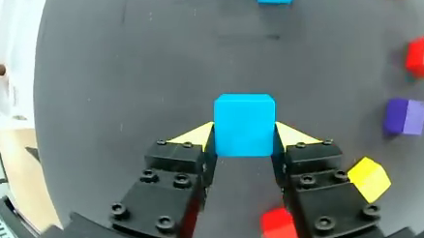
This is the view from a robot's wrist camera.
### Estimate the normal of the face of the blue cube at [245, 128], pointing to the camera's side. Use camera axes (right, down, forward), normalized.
x=-0.16, y=0.19, z=-0.97

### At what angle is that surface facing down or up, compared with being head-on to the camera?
down by 14 deg

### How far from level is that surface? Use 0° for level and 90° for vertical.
3 deg

